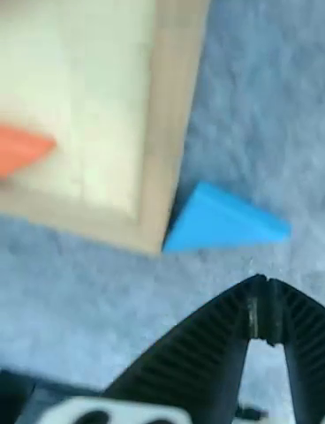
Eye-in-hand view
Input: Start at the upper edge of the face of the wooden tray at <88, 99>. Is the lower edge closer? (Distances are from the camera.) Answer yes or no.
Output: No
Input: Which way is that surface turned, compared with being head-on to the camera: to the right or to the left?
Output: Left
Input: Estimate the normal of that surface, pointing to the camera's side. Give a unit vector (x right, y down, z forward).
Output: x=-0.35, y=0.66, z=-0.66
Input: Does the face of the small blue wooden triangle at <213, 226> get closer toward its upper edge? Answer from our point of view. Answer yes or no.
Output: Yes
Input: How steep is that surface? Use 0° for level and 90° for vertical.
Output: 2 degrees
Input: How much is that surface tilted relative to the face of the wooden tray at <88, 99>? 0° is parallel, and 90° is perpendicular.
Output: 2 degrees
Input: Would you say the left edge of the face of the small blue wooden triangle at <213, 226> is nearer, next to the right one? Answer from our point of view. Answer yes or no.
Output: No
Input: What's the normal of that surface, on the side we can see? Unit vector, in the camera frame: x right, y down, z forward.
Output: x=-0.34, y=0.69, z=-0.64
